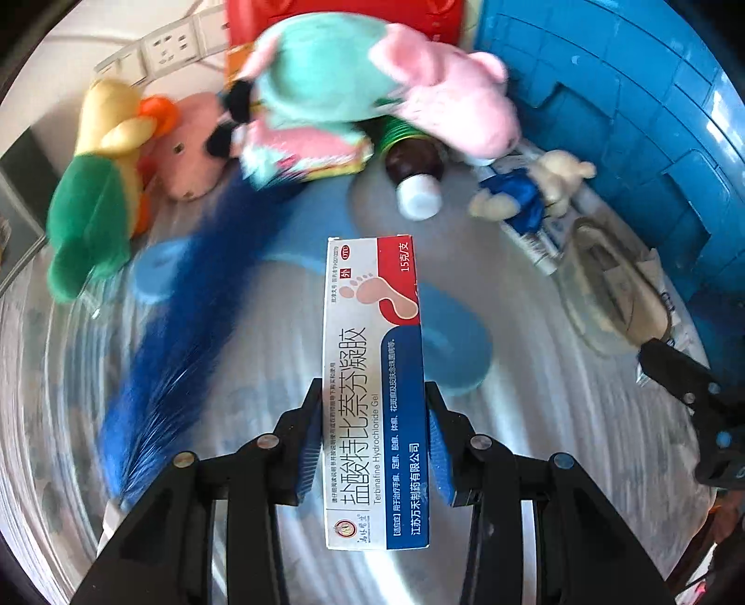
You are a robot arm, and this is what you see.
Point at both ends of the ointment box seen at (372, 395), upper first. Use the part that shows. (368, 236) and (376, 552)
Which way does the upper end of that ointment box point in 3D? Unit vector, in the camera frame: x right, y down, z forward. x=-0.02, y=-0.90, z=0.43
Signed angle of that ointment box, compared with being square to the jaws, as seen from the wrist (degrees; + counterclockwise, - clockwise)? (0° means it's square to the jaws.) 2
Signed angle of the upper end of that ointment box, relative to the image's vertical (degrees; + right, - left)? -1
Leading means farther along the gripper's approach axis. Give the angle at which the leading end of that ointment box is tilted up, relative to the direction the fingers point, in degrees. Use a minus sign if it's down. 52
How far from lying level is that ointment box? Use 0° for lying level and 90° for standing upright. 2 degrees.
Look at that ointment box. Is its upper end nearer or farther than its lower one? Farther.
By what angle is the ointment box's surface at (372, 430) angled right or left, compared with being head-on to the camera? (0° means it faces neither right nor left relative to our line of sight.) Left by 6 degrees.
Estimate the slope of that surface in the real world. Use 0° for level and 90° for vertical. 8 degrees.
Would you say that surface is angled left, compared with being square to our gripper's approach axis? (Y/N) Y
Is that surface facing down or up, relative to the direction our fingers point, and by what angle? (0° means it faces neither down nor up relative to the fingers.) Up by 39 degrees.
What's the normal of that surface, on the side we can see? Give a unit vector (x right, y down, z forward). x=-0.10, y=-0.43, z=-0.90
